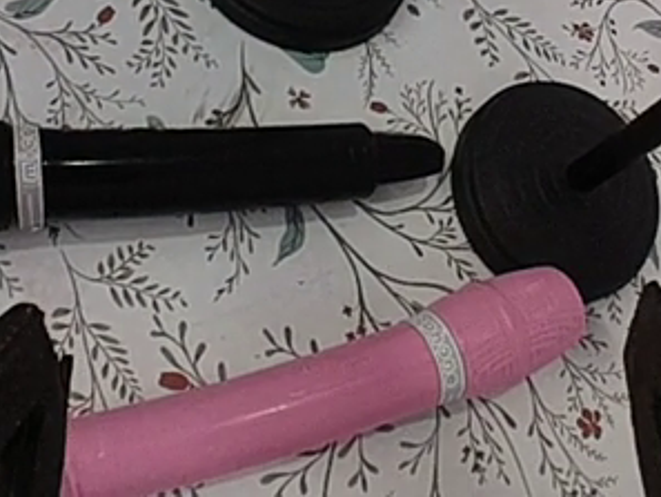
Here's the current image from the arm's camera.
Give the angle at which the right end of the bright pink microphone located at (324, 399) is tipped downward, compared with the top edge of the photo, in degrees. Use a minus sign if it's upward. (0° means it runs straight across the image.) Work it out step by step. Ends: right (580, 297); left (55, 469)
Result: -18
